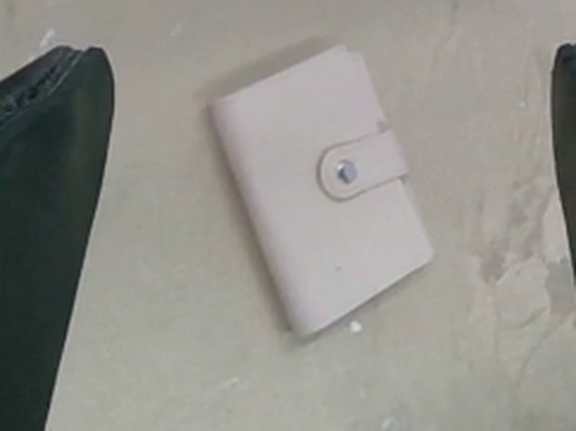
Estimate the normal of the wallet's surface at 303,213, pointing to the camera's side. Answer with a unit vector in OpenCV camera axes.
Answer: x=0.40, y=-0.03, z=-0.92
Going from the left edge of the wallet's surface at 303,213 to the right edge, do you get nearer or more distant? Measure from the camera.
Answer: More distant.
